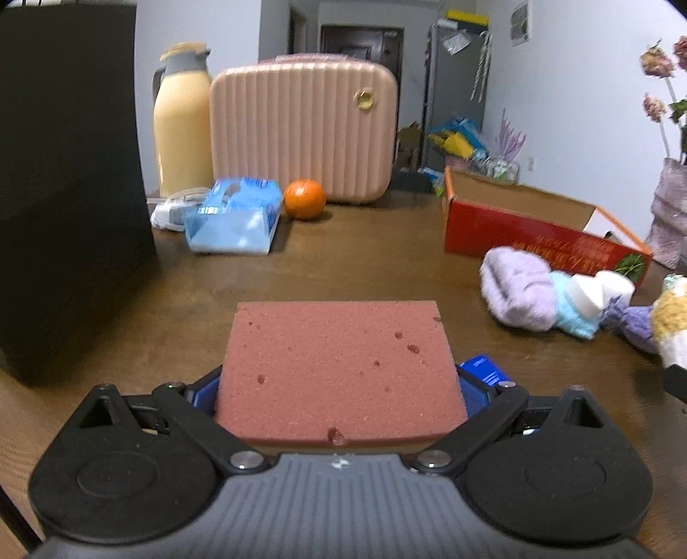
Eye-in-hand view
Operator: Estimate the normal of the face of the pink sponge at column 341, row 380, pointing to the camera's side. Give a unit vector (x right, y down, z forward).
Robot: x=0.04, y=-0.76, z=-0.65
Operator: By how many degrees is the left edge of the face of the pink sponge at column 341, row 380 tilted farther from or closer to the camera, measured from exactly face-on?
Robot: 2° closer to the camera
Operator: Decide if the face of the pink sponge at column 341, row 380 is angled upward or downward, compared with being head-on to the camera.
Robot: Upward
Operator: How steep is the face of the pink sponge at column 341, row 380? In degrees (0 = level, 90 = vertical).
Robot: 8°
